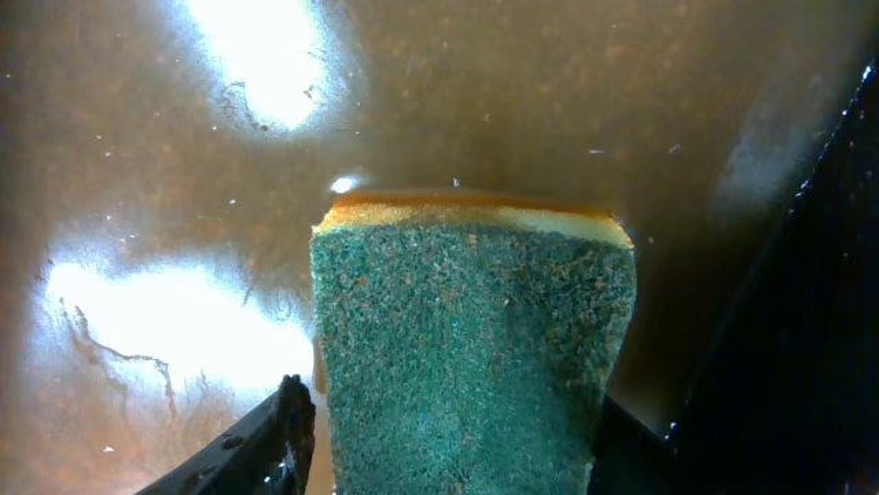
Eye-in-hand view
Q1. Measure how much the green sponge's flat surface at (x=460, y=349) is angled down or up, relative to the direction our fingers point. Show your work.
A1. Normal (right, down, forward): x=-0.05, y=0.29, z=-0.96
Fingers: x=0.00, y=-0.44, z=0.90
Result: 9 degrees up.

